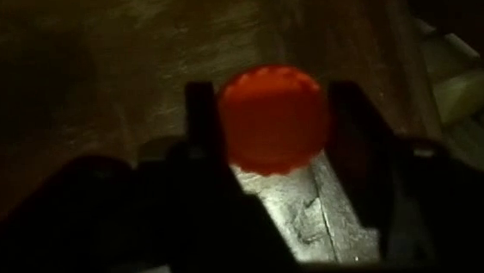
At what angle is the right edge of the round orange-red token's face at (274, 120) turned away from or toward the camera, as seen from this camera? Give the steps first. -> Normal (right, down, forward): x=0.16, y=0.00, z=-0.99
Result: 12 degrees away.
